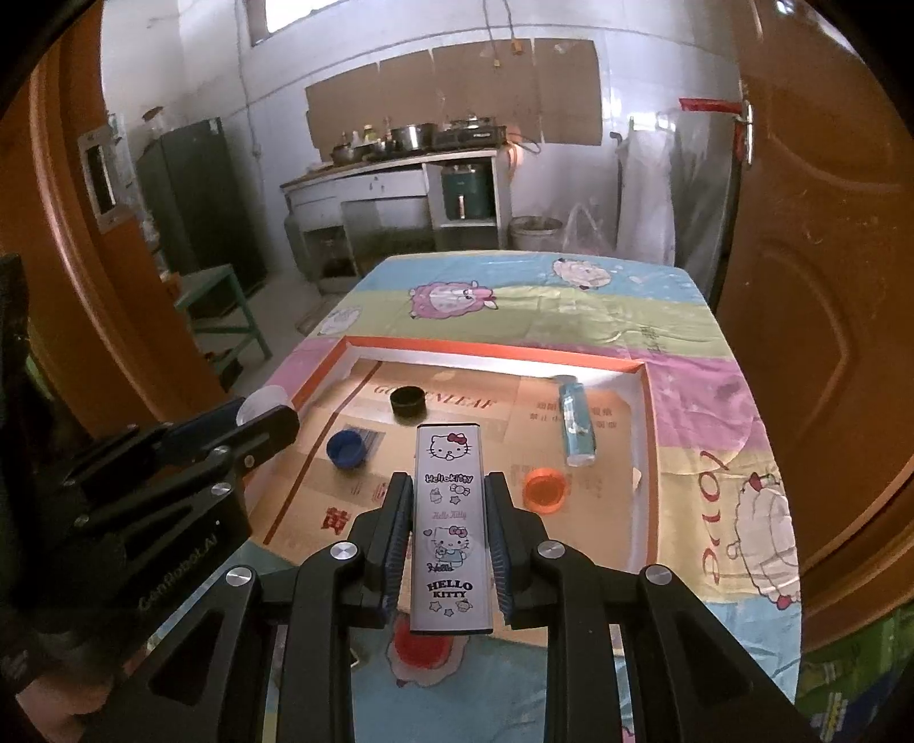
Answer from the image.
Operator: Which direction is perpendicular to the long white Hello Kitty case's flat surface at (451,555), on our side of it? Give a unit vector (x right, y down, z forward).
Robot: (-0.03, -0.71, -0.71)
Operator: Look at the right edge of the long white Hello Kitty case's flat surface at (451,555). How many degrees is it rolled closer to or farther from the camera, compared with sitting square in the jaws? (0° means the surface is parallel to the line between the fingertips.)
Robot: Closer by 2 degrees.
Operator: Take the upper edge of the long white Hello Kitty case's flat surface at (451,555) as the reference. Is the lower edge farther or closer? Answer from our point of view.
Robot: Closer.
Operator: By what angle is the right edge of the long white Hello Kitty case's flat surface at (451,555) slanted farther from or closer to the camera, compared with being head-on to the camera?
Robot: Closer by 2 degrees.
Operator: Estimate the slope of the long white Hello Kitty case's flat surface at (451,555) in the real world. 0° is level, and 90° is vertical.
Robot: 7 degrees.
